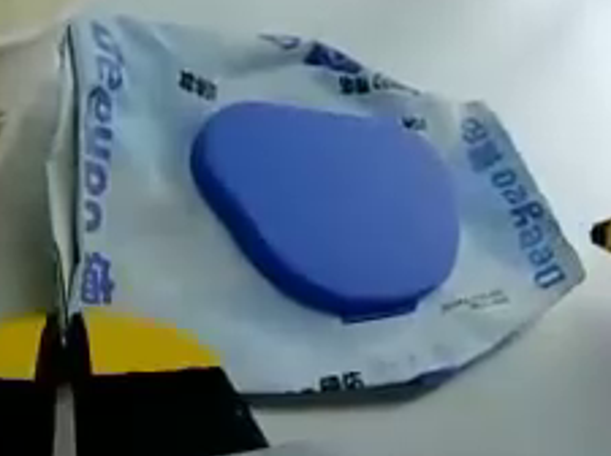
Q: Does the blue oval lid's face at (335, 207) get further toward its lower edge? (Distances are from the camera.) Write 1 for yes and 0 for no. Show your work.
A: Normal (right, down, forward): x=0.55, y=-0.50, z=-0.67
Result: 0
